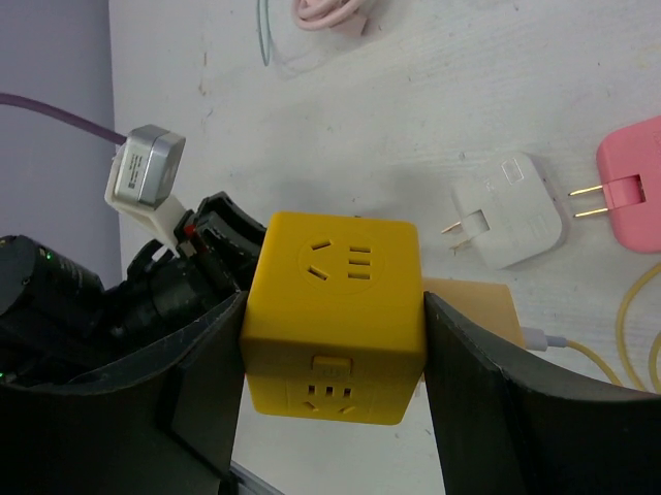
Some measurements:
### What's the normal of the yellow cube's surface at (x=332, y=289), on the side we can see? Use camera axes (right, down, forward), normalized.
x=0.04, y=-0.66, z=-0.75

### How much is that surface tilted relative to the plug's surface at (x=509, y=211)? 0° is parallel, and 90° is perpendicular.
62 deg

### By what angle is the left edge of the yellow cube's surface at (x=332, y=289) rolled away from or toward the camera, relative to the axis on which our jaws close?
3 deg toward

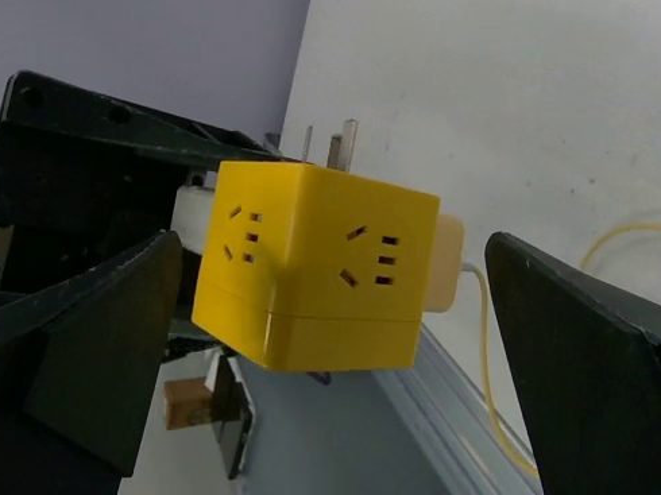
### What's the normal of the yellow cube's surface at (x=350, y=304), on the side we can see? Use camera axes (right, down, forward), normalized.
x=0.51, y=0.14, z=-0.85

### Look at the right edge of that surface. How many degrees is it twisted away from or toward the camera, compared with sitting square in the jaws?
32 deg away

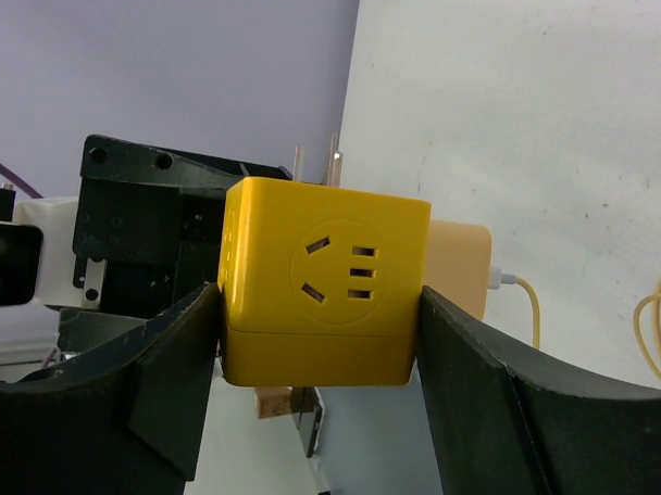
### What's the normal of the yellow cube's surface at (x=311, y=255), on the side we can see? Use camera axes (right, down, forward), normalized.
x=0.23, y=0.07, z=-0.97

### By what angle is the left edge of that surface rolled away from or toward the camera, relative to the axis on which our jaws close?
12 deg toward

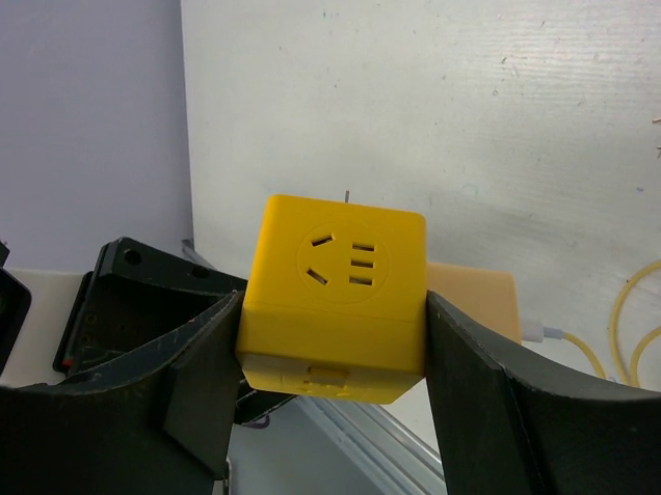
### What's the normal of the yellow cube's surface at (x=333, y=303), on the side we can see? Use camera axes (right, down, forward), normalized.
x=0.07, y=-0.44, z=-0.90

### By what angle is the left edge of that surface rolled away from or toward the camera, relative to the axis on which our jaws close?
5 deg toward

